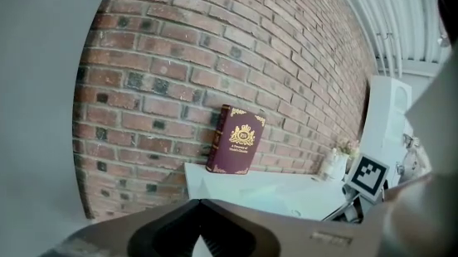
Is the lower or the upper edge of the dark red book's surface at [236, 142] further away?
lower
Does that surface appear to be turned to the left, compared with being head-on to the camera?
no
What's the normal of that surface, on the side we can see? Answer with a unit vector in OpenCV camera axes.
[0.47, 0.21, -0.86]
